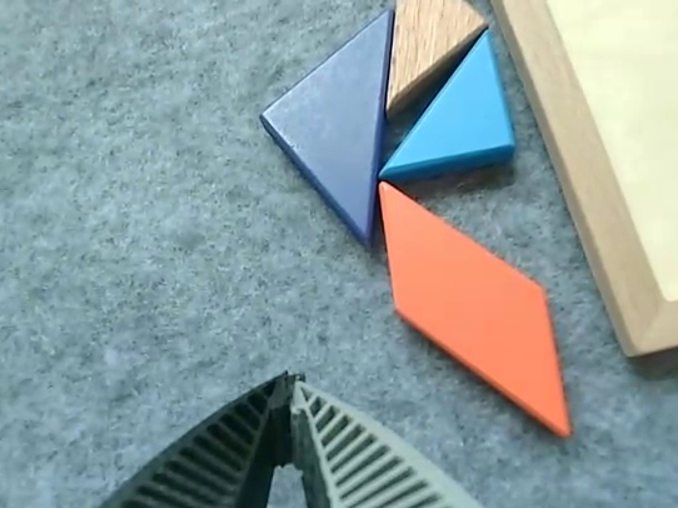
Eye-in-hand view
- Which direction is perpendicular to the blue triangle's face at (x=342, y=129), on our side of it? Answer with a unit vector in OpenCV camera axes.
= (-0.18, -0.24, -0.96)
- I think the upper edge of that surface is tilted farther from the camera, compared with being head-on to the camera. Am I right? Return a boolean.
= true
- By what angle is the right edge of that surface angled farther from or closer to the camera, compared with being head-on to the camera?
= 11° closer
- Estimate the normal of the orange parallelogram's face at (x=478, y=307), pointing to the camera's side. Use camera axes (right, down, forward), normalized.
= (-0.19, -0.24, -0.95)
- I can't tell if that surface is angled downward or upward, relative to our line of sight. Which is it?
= up
